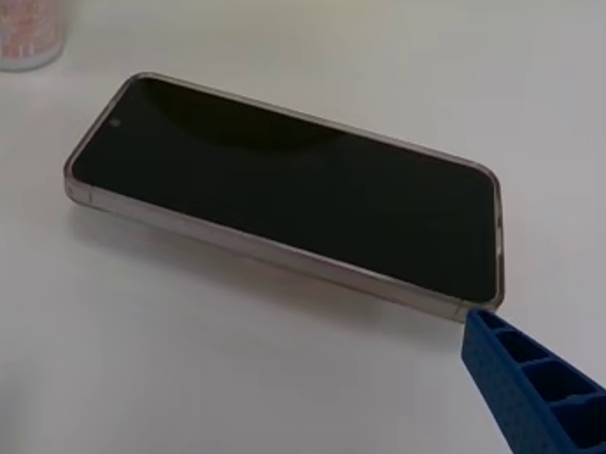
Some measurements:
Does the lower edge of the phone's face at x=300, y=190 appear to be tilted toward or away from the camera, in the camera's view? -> Toward the camera
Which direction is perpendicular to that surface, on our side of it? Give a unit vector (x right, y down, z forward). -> x=0.21, y=-0.68, z=-0.70
